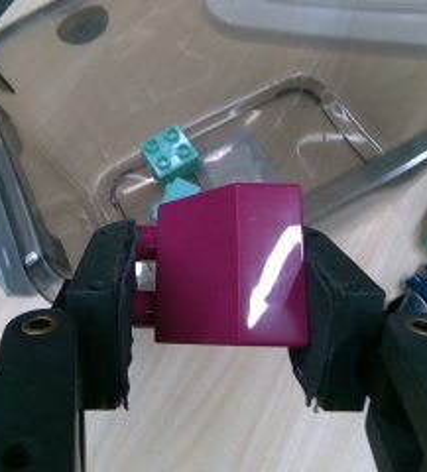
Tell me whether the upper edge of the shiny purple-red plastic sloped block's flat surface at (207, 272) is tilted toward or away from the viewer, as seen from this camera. away
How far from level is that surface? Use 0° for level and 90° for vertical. 28°
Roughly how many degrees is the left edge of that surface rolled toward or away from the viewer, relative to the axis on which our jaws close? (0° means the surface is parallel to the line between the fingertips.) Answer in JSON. {"direction": "away", "degrees": 38}
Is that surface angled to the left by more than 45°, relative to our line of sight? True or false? false
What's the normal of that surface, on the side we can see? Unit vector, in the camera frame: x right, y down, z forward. [-0.53, -0.21, -0.82]
